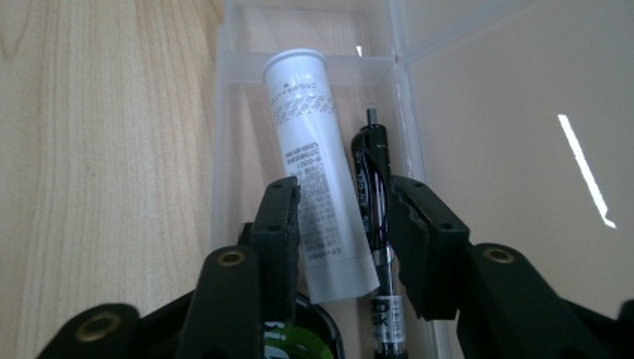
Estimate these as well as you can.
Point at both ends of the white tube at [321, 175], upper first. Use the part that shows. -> [290, 50] and [351, 298]
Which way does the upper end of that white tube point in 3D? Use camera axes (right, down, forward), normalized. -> [-0.23, -0.96, 0.16]
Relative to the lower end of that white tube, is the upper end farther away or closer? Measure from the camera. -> Farther away.
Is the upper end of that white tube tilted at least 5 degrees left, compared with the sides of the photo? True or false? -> True.
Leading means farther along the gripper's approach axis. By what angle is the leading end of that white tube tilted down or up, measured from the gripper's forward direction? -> 63 degrees up.
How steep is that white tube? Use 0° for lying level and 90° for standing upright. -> 4 degrees.
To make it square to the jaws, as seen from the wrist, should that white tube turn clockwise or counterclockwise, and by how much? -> Turn it 15 degrees clockwise.
